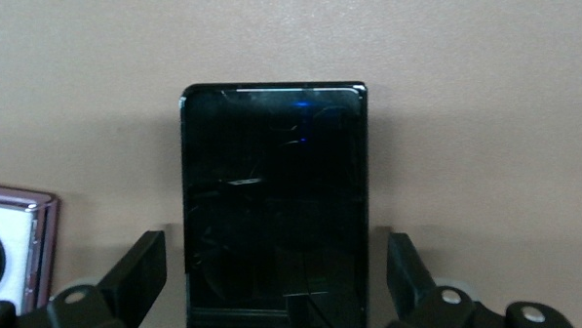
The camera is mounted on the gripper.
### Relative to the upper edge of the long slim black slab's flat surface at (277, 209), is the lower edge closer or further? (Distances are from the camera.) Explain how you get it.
Normal (right, down, forward): (-0.04, 0.21, -0.98)
Result: Further.

